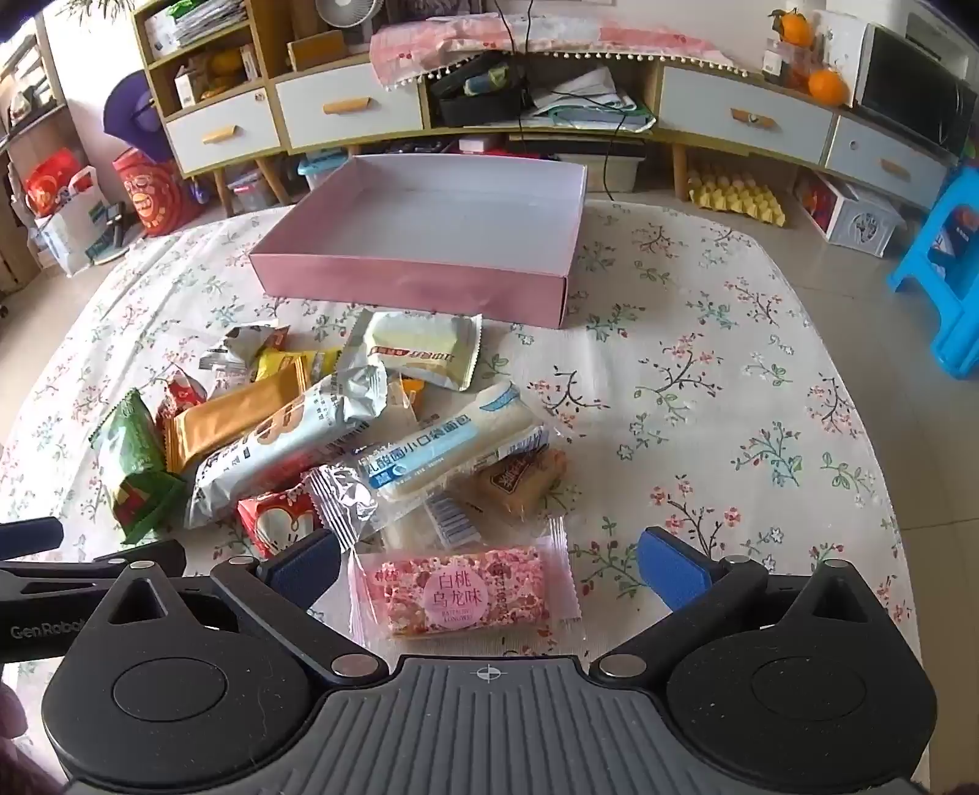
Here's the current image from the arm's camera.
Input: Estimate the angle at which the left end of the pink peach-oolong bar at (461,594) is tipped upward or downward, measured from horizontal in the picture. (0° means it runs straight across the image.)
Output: down by 7 degrees
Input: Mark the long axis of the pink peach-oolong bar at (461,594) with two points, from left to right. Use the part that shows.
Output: (377,602) and (545,581)
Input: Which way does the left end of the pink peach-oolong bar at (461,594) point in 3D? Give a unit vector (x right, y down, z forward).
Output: (-0.99, 0.12, -0.08)
